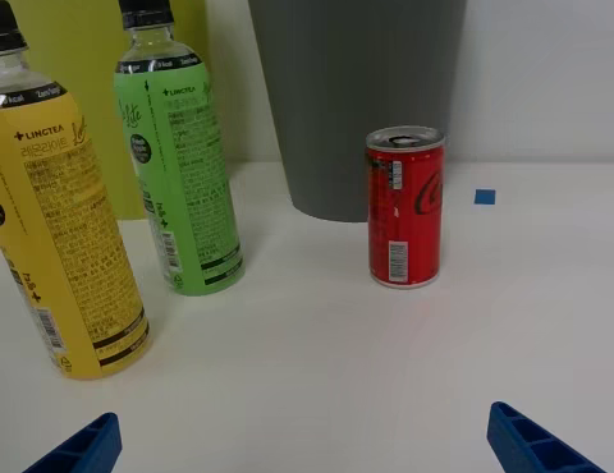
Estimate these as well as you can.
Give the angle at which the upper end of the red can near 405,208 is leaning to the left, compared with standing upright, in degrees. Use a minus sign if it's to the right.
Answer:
0
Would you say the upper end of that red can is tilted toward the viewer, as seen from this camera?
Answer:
Yes.
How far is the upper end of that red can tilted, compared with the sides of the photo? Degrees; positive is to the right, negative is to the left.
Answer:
1
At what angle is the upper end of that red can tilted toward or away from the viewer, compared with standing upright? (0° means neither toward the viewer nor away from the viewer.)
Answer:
0 deg.
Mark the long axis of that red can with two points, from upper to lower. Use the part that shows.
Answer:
406,126 and 403,287
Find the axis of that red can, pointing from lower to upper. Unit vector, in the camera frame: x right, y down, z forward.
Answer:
x=-0.08, y=-0.89, z=-0.45
